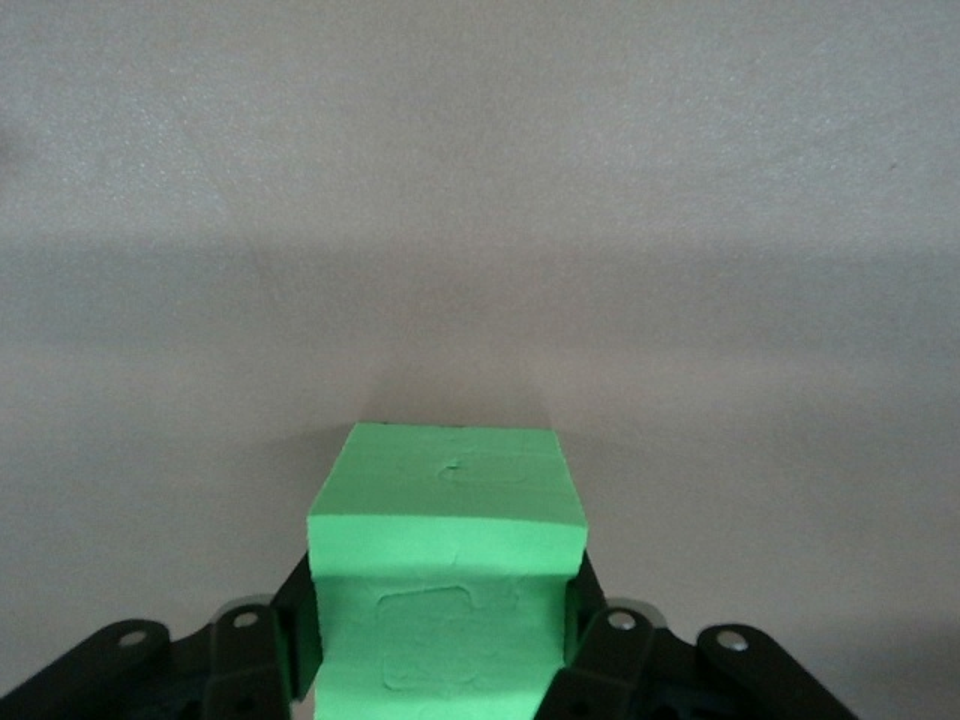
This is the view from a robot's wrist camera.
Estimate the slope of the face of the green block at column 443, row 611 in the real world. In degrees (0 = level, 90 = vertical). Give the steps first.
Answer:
Normal (right, down, forward): (0.04, 0.21, -0.98)
Up: (-0.01, 0.24, -0.97)
Result: 3 deg
